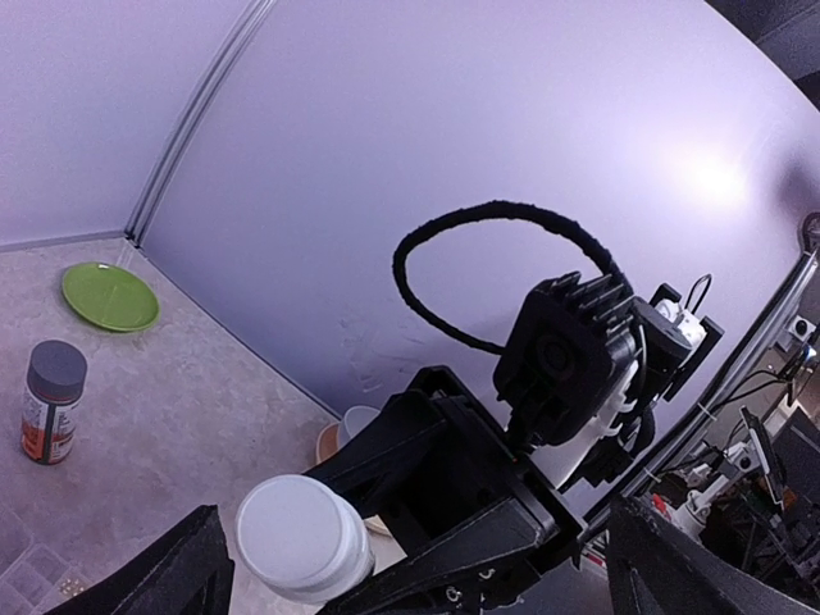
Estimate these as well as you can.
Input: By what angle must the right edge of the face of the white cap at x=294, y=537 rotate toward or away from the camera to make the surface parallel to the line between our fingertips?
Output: Turn it toward the camera by 1 degree.
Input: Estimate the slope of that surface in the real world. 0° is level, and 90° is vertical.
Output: 48 degrees.
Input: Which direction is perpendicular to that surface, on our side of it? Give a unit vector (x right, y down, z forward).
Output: (0.00, -0.58, -0.82)
